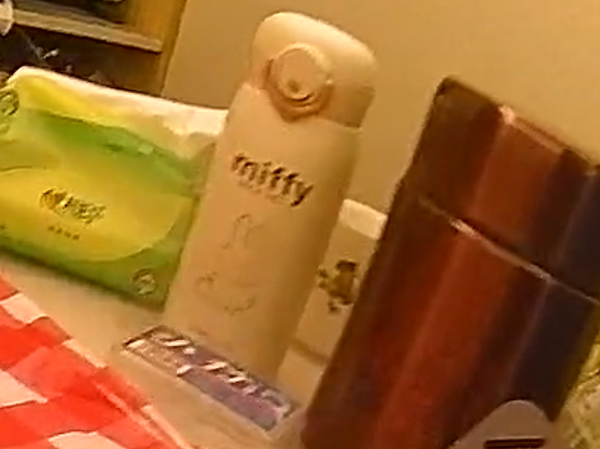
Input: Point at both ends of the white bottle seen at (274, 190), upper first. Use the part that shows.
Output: (324, 23) and (216, 357)
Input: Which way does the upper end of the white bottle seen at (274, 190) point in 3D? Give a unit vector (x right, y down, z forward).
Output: [0.36, -0.90, -0.23]
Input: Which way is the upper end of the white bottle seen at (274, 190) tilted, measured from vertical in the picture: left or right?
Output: Right
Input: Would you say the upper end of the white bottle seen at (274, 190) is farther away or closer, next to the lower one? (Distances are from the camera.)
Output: Closer
